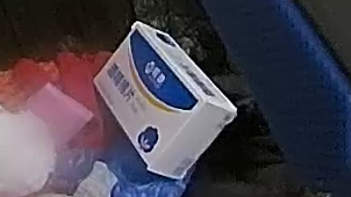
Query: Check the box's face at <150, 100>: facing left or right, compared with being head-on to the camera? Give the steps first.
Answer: Normal (right, down, forward): [-0.65, -0.31, -0.70]
Result: Left.
